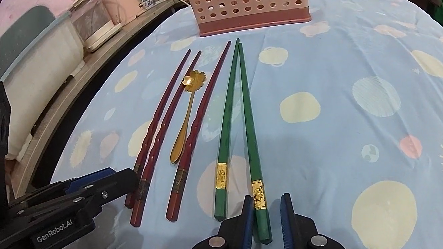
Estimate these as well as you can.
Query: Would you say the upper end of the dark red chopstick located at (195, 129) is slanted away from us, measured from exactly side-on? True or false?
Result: True.
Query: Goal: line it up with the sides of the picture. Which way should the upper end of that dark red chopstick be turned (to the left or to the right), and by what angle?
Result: Turn it to the left by 18 degrees.
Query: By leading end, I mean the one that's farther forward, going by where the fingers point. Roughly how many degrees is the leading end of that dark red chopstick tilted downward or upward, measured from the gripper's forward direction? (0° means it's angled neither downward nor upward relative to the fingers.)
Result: Upward by 42 degrees.
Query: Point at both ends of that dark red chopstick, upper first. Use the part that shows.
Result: (230, 41) and (170, 221)
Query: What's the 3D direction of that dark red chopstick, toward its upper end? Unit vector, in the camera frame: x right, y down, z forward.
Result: (0.19, -0.76, 0.62)
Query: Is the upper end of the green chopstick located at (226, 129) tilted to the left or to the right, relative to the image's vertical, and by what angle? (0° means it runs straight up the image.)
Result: To the right by 6 degrees.
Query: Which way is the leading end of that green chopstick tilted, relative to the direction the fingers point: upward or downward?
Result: Upward.
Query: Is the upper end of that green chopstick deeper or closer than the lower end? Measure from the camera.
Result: Deeper.
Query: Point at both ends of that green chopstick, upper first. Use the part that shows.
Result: (238, 38) and (219, 221)
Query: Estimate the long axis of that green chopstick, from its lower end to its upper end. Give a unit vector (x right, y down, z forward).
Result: (0.09, -0.74, 0.66)
